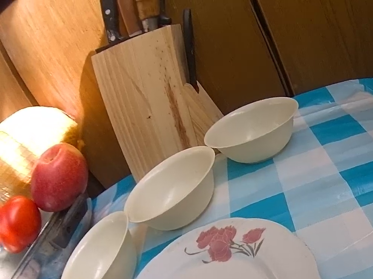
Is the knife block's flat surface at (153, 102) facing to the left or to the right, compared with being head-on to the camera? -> Left
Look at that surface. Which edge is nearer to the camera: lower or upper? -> Upper
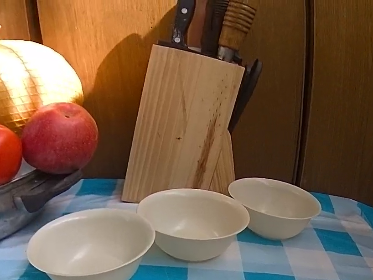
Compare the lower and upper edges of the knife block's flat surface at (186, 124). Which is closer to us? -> Upper
